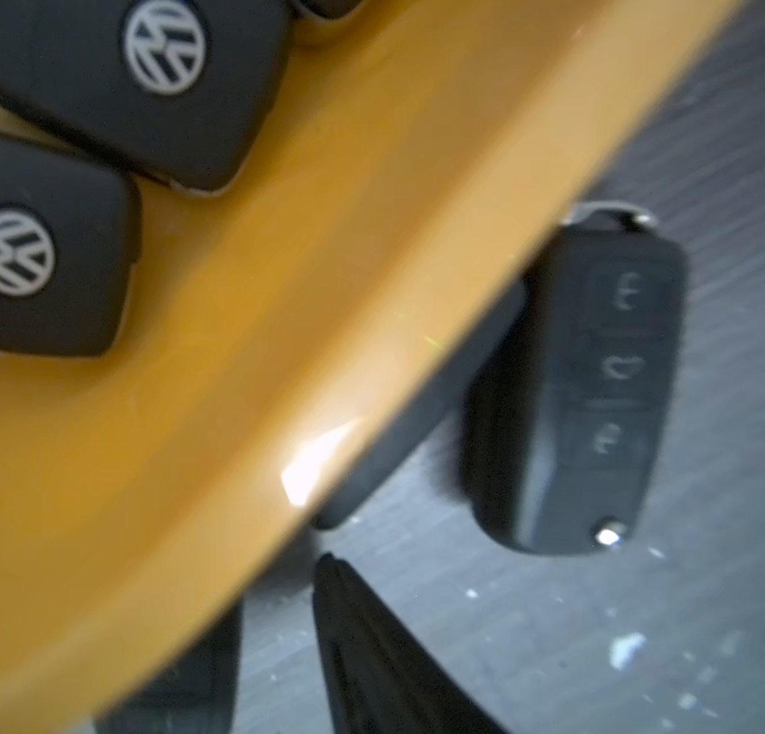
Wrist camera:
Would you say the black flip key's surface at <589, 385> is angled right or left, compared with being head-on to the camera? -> right
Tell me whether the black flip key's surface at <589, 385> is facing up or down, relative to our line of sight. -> down
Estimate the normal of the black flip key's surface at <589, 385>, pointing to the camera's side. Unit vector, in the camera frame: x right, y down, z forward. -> (0.50, 0.19, -0.85)
